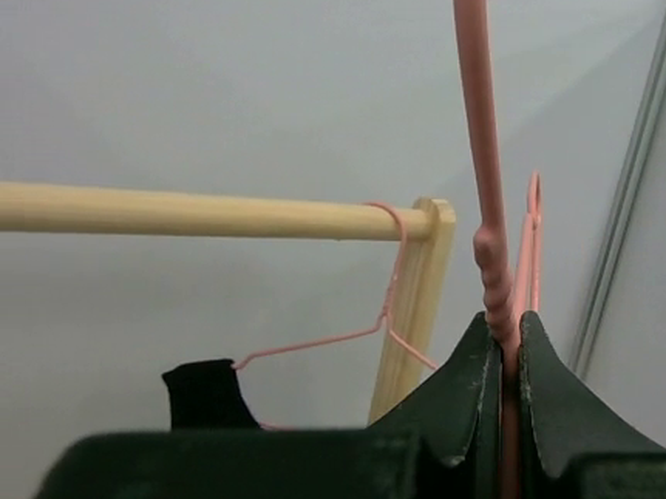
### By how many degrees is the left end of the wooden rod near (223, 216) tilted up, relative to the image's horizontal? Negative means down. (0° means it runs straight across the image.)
2

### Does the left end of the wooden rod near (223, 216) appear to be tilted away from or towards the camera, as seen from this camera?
Towards.

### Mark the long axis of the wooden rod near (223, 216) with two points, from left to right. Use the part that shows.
(0, 208) and (398, 223)

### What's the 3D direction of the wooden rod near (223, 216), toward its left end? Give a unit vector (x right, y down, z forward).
[-0.90, 0.00, -0.44]

